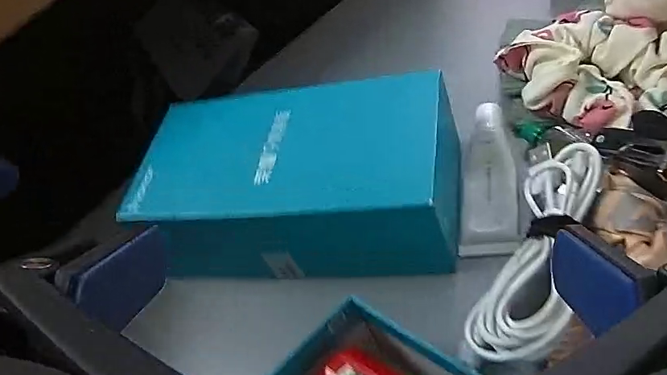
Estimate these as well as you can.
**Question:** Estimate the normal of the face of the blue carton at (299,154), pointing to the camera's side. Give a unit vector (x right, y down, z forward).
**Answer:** (-0.30, -0.63, -0.71)

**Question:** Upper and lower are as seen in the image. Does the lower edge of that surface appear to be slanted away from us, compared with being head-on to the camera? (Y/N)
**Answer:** N

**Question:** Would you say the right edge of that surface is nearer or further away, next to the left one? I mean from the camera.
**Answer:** Nearer.

